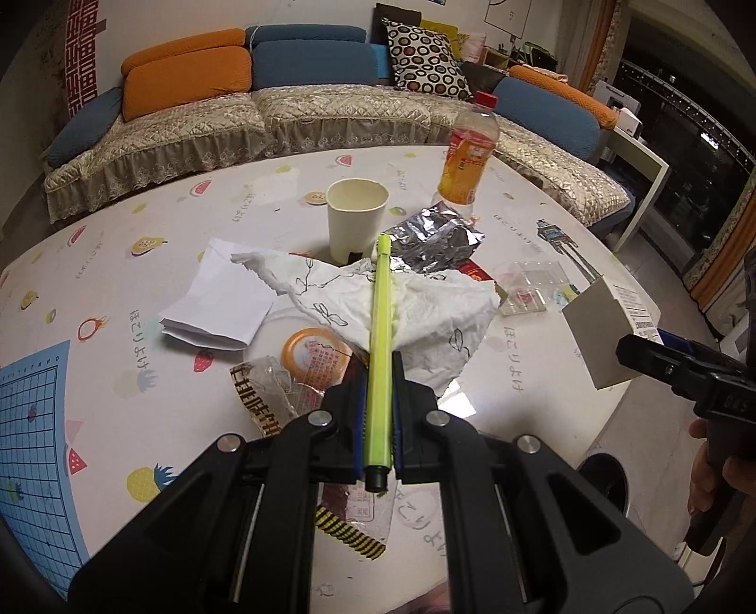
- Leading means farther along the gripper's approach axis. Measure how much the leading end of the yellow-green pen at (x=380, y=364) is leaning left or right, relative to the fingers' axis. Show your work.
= Ends: upper (x=385, y=234); lower (x=375, y=494)
Axis, lower to upper (right, down, forward): [0.04, -0.66, 0.75]
Fingers: [0.00, -0.30, 0.95]
Result: Right by 2°
